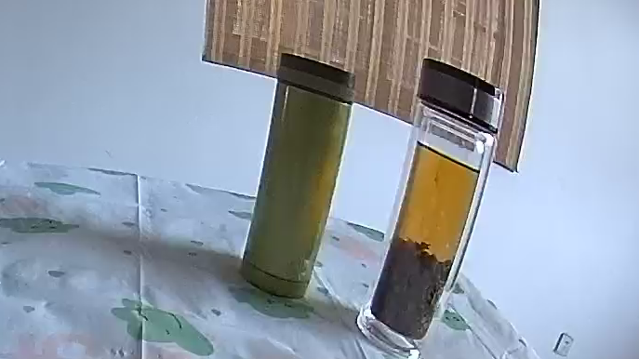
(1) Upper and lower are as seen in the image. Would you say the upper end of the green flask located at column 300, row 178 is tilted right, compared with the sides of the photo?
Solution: yes
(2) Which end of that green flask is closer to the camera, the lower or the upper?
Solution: upper
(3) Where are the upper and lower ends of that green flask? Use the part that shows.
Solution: column 322, row 61 and column 269, row 294
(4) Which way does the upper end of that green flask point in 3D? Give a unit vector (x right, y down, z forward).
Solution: x=0.29, y=-0.95, z=-0.13
